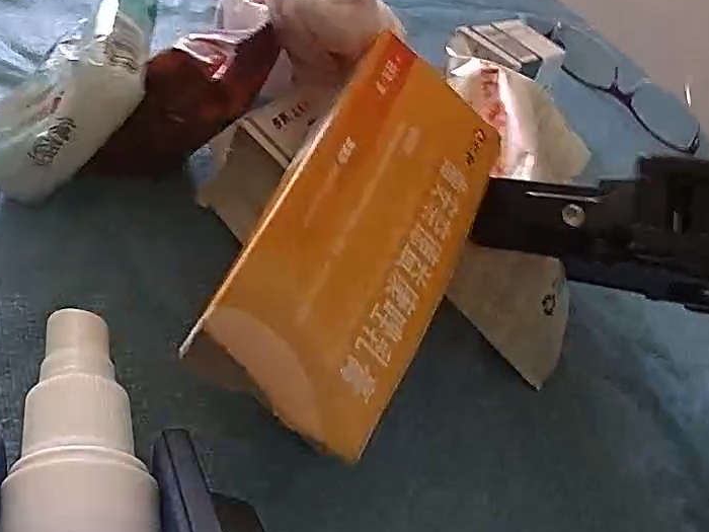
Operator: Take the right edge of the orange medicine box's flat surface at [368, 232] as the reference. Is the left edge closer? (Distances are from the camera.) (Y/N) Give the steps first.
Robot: Normal (right, down, forward): x=0.60, y=-0.24, z=-0.77
Result: Y
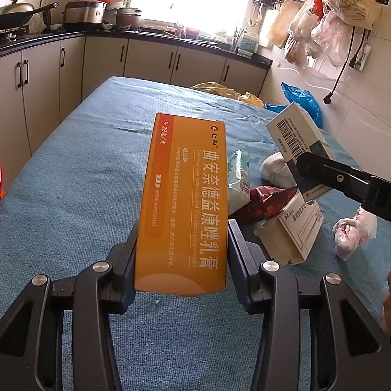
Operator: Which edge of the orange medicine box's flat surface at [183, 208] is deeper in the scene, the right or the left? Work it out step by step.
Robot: Normal (right, down, forward): x=0.29, y=-0.36, z=-0.89
Result: right
